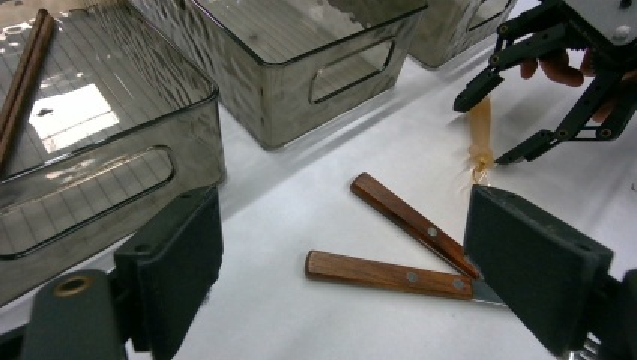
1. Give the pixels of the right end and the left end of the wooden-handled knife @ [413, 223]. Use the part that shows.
[480, 273] and [354, 179]
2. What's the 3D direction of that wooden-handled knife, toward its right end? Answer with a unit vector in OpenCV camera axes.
x=0.75, y=0.59, z=-0.29
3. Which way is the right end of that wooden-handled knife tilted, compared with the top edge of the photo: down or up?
Down.
